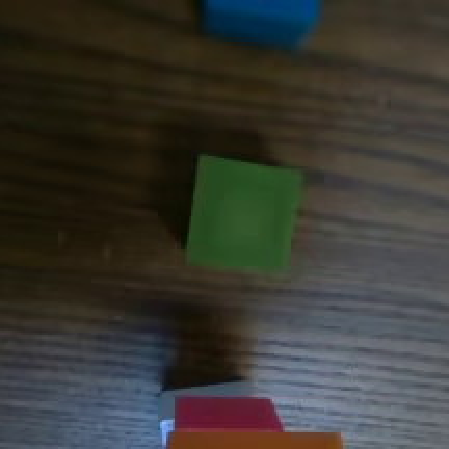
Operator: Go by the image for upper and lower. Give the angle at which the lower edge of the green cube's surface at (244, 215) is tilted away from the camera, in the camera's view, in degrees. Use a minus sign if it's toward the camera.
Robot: 3
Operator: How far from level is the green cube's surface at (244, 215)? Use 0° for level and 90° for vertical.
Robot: 1 degree.
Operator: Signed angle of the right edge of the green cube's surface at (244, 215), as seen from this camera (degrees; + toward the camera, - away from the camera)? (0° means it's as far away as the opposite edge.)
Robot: -8
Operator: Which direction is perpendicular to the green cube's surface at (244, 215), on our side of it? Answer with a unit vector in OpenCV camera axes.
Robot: [0.10, 0.07, -0.99]
